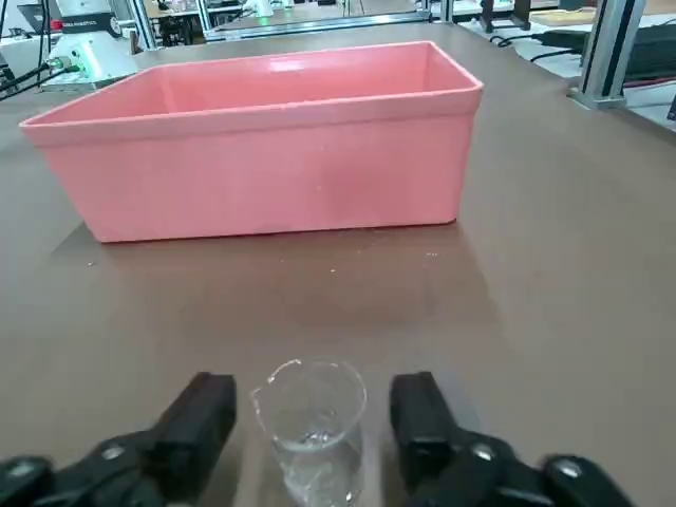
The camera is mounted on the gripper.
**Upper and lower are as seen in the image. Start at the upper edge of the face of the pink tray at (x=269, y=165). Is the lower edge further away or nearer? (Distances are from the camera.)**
Further away

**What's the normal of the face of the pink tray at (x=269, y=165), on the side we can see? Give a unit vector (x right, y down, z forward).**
x=-0.03, y=0.64, z=-0.77

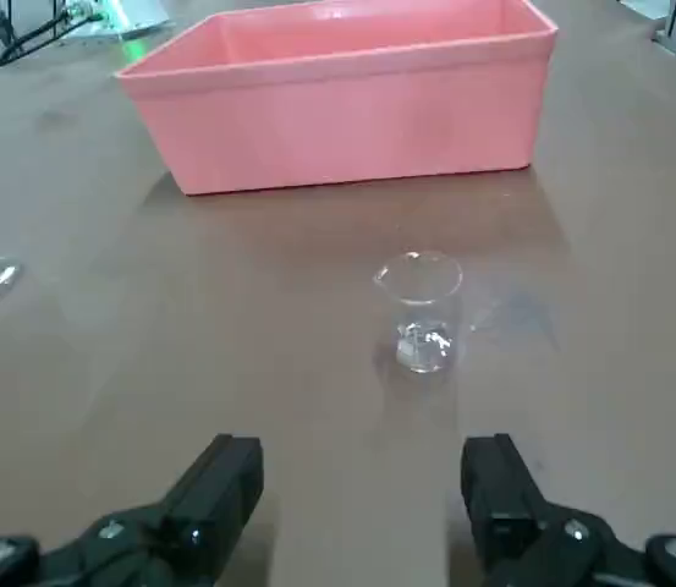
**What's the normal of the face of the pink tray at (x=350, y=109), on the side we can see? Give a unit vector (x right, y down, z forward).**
x=-0.09, y=0.72, z=-0.69

